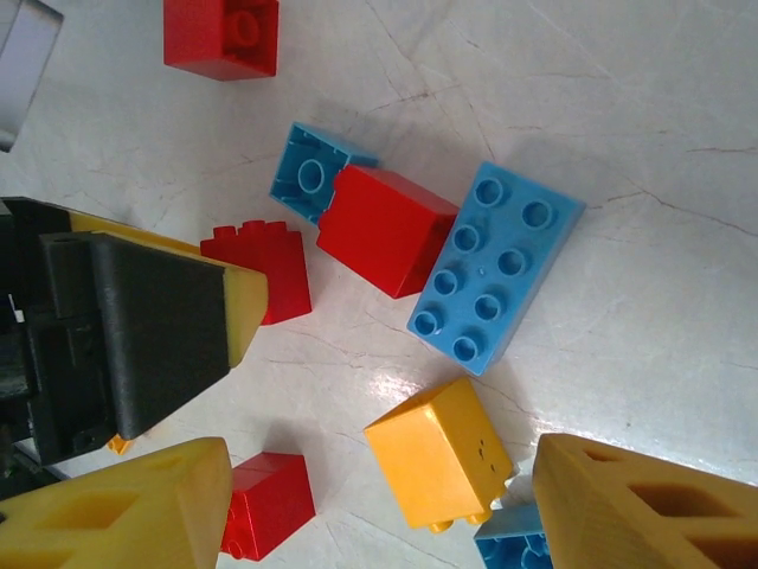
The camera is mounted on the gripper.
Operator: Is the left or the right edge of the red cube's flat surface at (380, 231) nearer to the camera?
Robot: the right edge
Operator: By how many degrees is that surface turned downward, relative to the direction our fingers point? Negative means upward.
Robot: -19
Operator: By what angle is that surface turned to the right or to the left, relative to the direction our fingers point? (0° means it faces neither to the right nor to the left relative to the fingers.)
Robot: to the left by 34°
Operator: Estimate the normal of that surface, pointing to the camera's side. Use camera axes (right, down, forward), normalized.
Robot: [-0.53, 0.11, -0.84]
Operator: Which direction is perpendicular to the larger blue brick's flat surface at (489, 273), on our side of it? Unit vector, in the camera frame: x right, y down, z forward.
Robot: [-0.52, 0.12, -0.85]
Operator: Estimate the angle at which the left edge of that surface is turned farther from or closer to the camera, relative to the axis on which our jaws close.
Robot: farther from the camera by 31°
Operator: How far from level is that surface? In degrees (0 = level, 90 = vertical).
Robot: 1°
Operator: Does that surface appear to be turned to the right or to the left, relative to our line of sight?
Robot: to the left
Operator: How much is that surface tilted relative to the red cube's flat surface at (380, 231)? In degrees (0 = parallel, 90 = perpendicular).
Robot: 1°
